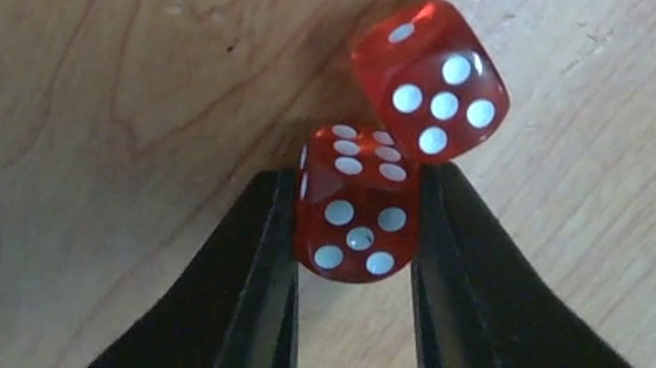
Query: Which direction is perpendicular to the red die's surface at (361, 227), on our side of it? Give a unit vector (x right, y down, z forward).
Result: [0.10, 0.50, -0.86]
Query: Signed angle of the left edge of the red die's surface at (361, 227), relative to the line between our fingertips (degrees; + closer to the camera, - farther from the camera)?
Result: 8
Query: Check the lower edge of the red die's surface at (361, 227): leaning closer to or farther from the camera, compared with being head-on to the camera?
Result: Farther
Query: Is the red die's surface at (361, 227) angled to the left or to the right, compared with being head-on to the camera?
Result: Right
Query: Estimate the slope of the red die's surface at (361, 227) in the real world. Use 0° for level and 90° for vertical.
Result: 3°
